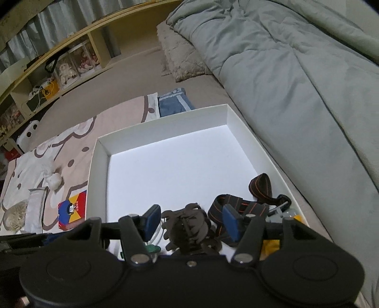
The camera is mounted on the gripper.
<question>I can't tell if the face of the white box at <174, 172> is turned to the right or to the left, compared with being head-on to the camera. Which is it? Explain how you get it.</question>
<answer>Normal (right, down, forward): [-0.13, -0.66, -0.74]
Result: To the left.</answer>
